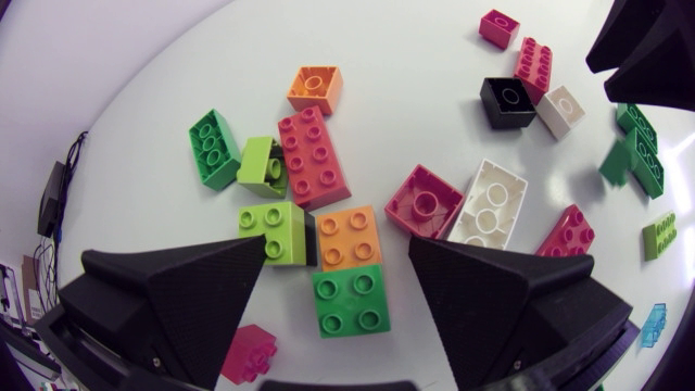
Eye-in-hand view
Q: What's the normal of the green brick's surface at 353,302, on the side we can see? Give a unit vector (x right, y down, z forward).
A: [-0.21, -0.29, -0.93]
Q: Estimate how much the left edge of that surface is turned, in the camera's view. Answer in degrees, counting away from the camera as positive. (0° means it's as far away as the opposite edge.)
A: 11
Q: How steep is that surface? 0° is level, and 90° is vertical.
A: 1 deg.
